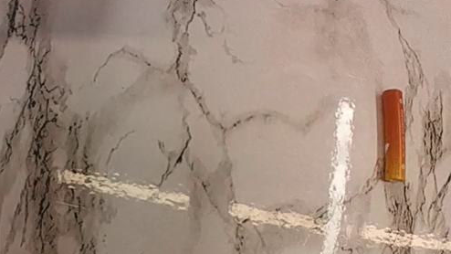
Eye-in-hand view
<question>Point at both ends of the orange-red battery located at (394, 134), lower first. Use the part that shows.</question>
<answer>(394, 180) and (391, 89)</answer>
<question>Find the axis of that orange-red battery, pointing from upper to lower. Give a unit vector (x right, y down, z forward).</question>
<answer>[-0.06, 0.97, -0.23]</answer>
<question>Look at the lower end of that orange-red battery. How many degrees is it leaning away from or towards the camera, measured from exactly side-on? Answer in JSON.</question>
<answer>{"direction": "towards", "degrees": 13}</answer>
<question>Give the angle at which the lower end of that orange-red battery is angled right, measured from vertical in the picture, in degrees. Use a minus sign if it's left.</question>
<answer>2</answer>
